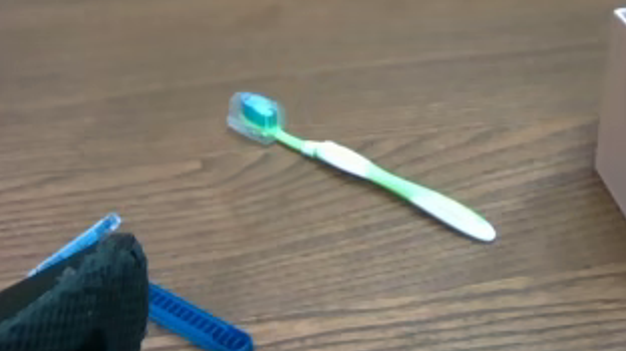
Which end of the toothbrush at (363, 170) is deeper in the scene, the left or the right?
The left end
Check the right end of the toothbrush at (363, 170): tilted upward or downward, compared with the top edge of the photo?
Downward
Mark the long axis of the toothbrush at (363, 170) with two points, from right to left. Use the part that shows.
(496, 232) and (227, 107)
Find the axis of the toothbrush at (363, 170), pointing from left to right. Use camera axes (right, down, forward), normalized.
(0.72, 0.37, -0.58)
